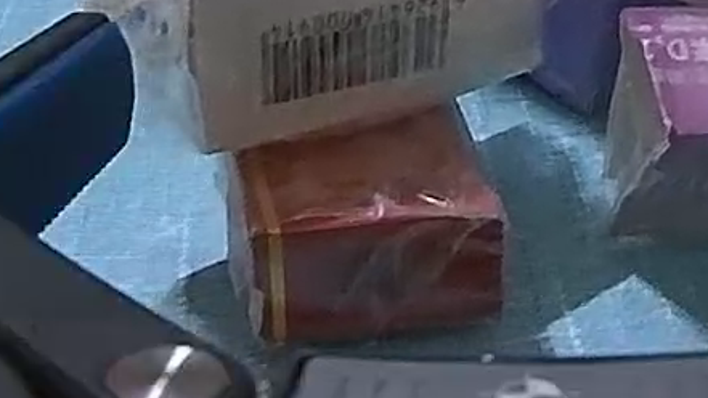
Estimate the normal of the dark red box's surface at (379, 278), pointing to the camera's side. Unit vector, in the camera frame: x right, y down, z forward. x=0.17, y=0.53, z=-0.83
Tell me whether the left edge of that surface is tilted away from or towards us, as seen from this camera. towards
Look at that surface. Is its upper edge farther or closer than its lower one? closer
